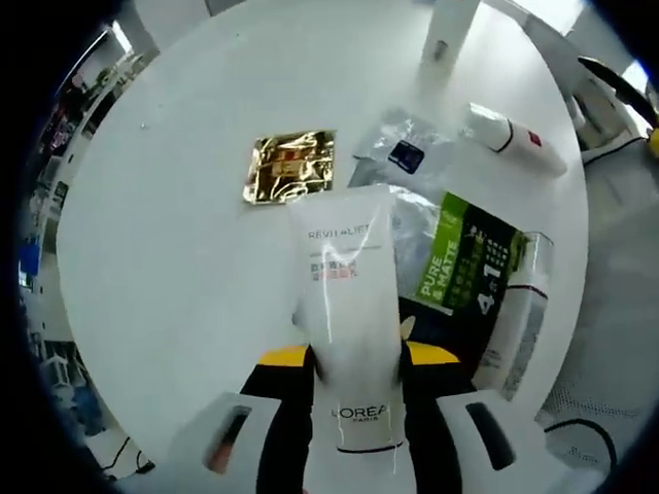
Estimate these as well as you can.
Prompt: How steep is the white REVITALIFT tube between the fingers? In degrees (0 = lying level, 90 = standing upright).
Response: 3°

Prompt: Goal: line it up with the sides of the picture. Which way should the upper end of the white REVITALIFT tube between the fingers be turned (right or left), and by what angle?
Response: turn it right by 5°

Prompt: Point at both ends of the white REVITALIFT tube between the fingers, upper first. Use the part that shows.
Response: (x=344, y=187) and (x=368, y=452)

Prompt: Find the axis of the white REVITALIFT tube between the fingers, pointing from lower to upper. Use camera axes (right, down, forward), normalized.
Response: x=-0.08, y=-0.99, z=0.15

